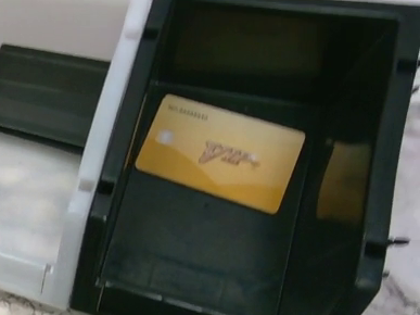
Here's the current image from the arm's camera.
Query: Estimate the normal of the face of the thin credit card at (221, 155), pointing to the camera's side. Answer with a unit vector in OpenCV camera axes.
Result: [0.20, -0.39, -0.90]
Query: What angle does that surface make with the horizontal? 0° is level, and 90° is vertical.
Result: 1°
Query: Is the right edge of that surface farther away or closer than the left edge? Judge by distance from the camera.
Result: farther away
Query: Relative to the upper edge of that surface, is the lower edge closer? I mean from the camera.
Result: yes
